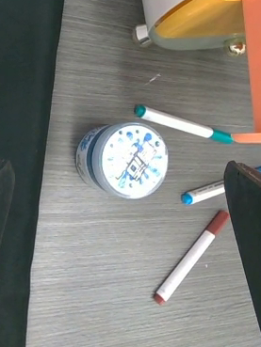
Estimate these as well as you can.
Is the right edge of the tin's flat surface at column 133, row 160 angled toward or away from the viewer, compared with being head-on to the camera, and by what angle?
24 degrees away
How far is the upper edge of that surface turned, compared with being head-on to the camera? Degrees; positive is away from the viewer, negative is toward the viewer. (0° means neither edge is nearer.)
-2
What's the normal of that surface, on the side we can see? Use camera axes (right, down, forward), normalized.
(0.40, 0.07, -0.91)
